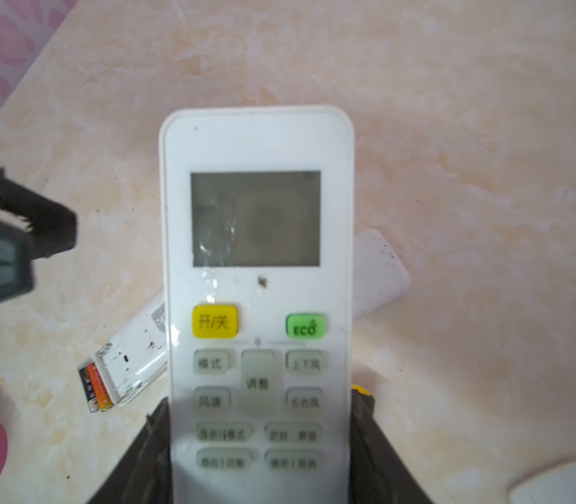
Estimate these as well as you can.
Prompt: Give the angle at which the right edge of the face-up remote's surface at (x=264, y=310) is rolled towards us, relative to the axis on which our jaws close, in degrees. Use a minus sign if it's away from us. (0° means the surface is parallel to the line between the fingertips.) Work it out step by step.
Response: Normal (right, down, forward): x=0.10, y=0.05, z=-0.99
Line between the fingertips: x=0.99, y=0.00, z=0.12
Result: 2

